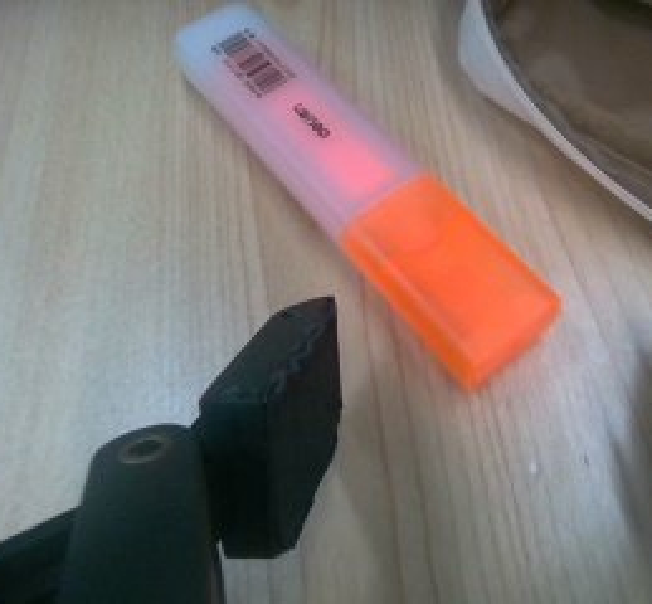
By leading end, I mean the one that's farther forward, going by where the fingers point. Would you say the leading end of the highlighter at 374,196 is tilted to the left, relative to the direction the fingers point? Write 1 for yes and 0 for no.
1
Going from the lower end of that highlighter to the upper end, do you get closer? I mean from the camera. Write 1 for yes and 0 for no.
0
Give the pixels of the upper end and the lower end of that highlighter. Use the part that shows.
200,11 and 520,351
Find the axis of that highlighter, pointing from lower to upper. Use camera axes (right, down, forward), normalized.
x=-0.54, y=-0.69, z=0.48
